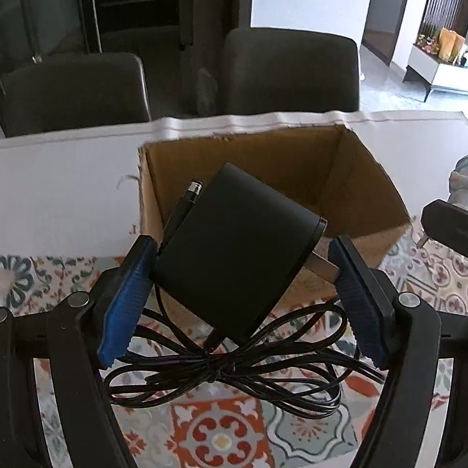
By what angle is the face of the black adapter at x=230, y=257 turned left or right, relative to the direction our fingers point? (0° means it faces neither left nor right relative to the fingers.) Left by 7°
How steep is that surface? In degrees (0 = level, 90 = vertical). 33°
